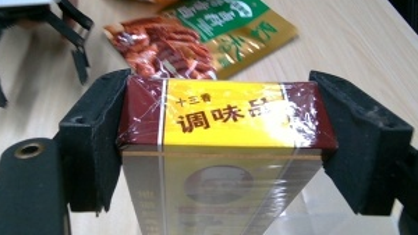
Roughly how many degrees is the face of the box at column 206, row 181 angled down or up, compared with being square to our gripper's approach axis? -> 29° down
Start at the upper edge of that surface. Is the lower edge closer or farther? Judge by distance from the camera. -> Farther
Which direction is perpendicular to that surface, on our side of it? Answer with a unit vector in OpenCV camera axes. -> x=0.05, y=0.83, z=-0.56
